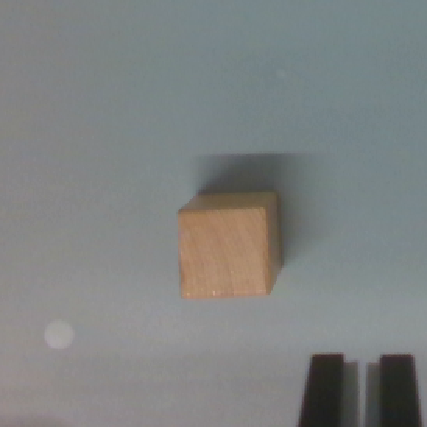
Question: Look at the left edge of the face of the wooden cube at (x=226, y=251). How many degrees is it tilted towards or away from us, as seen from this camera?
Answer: 10 degrees away from us

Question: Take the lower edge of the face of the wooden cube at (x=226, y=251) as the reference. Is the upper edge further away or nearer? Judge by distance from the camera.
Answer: nearer

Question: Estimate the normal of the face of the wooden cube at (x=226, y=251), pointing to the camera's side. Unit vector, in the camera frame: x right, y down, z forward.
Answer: x=-0.19, y=0.21, z=-0.96

